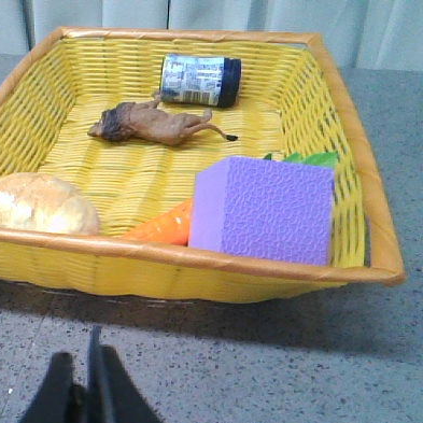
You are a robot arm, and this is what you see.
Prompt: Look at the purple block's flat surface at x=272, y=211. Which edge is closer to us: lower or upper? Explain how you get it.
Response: Normal (right, down, forward): (0.23, -0.15, -0.96)
Result: lower

